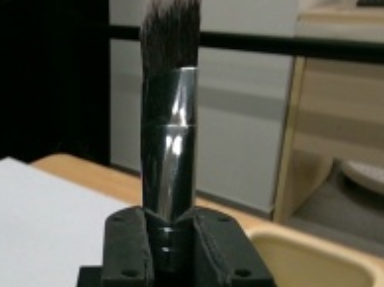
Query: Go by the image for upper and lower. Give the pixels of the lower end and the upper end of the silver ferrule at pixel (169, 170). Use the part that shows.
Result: (167, 268) and (171, 68)
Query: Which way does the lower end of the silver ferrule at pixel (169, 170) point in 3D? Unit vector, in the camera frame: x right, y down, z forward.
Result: [-0.01, 1.00, -0.08]
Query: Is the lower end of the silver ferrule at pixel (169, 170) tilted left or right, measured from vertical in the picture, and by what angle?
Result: 1 degree left.
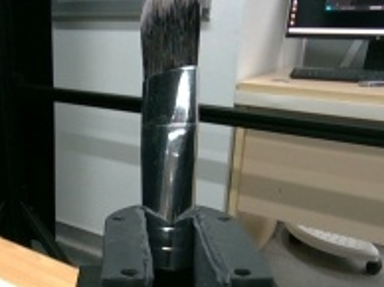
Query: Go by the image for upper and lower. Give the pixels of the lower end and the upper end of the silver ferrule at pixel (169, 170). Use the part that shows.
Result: (168, 268) and (170, 68)
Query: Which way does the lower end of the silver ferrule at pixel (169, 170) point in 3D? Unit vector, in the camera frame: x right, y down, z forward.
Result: [-0.01, 1.00, 0.04]
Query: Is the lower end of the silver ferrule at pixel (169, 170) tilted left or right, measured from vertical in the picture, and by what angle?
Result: 1 degree left.
